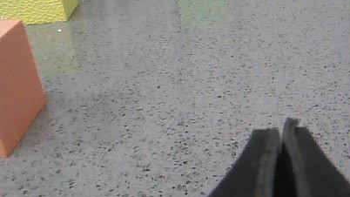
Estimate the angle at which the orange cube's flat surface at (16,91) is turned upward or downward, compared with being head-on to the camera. 6 degrees up
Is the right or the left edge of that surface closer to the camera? left
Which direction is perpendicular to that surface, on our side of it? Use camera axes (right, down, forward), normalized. x=0.99, y=-0.05, z=-0.15
